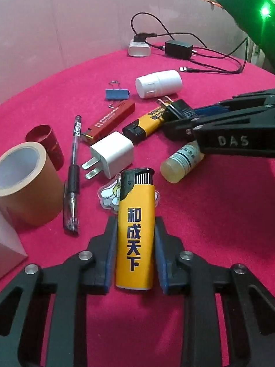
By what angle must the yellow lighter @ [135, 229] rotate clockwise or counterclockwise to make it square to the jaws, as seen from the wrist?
Turn it 3 degrees counterclockwise.
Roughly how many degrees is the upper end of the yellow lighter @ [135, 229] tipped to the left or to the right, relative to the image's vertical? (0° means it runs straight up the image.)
2 degrees to the right.
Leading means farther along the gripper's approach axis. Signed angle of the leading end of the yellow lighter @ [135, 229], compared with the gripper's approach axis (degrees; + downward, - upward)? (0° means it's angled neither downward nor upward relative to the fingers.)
-53
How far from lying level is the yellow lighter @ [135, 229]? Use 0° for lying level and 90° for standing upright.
14 degrees.
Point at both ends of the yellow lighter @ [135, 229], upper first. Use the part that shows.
[137, 167] and [133, 290]
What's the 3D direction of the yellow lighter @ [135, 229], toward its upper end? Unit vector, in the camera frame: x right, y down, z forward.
(0.03, -0.93, 0.35)
